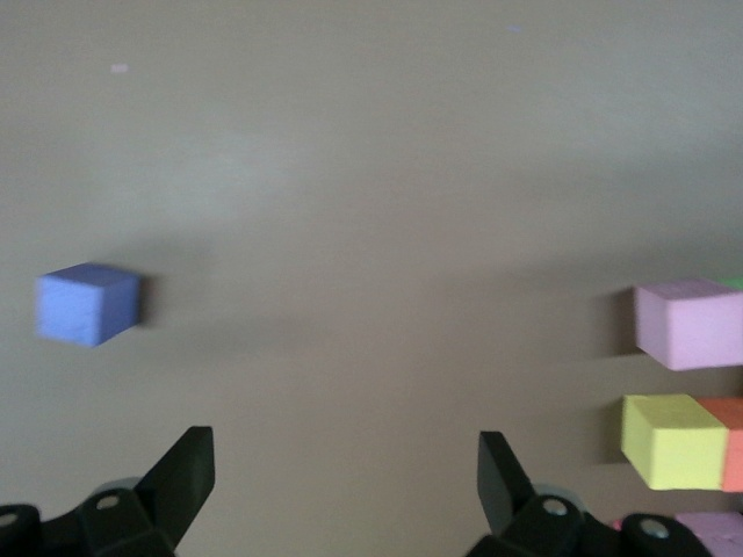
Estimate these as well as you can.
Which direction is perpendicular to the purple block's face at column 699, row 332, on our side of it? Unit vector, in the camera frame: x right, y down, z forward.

x=-0.10, y=0.22, z=-0.97

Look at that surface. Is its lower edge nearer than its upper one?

No

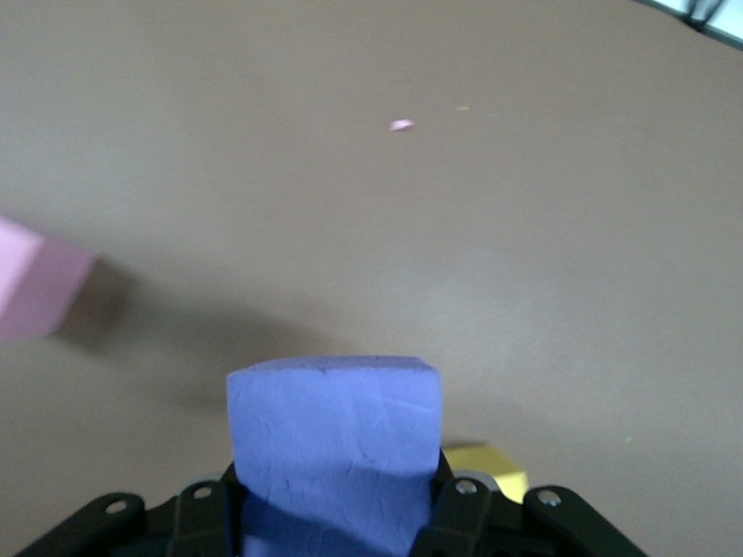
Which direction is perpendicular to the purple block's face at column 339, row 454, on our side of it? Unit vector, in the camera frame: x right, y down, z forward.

x=0.00, y=0.01, z=-1.00

